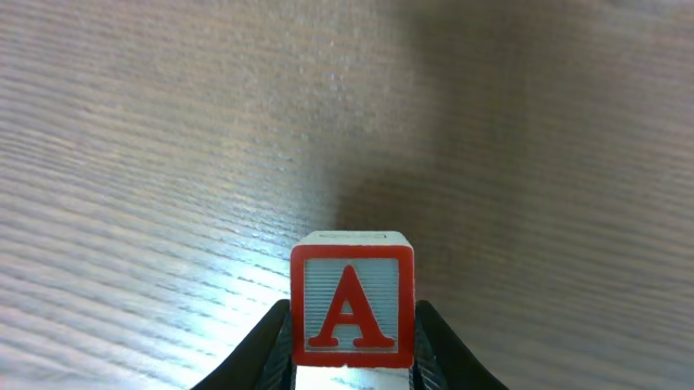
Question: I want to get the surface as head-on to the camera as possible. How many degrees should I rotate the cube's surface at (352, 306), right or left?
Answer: Turn it left by 1°

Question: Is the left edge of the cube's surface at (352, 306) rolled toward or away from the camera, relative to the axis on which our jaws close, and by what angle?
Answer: Toward by 1°

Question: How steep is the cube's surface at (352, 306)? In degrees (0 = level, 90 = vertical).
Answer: 3°

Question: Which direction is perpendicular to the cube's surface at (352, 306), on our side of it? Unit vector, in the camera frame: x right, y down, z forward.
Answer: (0.00, -0.03, -1.00)

